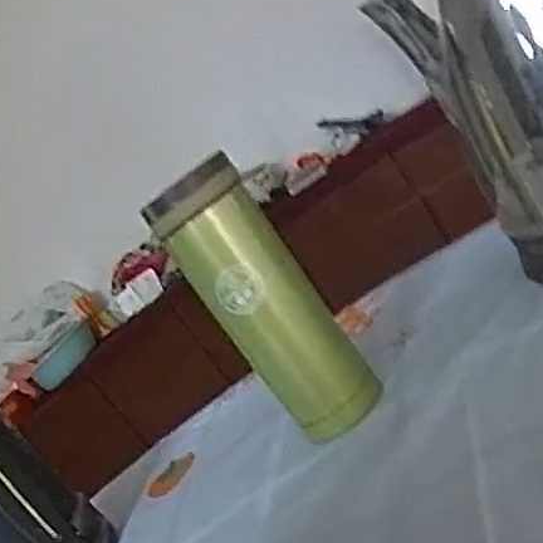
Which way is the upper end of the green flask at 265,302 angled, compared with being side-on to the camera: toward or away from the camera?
Toward the camera
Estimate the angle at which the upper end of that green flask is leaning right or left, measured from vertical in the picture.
Left by 36°
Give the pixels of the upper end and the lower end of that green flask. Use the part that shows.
180,179 and 355,424
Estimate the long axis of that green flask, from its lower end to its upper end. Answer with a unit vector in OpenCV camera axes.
(-0.58, -0.80, -0.14)
